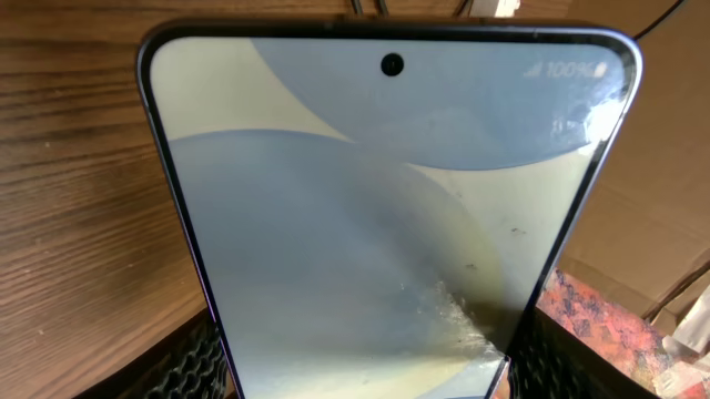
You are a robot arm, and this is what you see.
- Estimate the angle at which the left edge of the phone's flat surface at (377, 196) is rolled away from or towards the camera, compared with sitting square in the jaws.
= 0 deg
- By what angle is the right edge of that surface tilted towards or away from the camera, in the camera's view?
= away from the camera by 3 deg
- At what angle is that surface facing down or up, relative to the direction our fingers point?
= down by 6 deg
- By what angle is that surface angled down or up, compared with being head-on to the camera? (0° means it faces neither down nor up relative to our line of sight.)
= down by 32 deg
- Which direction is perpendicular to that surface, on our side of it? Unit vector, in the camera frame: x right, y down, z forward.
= x=0.00, y=0.53, z=-0.85
